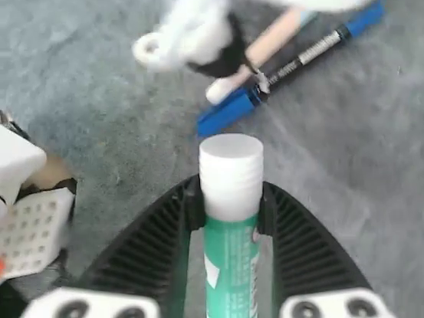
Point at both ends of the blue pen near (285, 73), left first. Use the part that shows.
(196, 132) and (384, 6)
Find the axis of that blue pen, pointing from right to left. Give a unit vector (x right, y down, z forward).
[-0.81, 0.54, 0.24]
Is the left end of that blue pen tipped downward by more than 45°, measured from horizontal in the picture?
No.
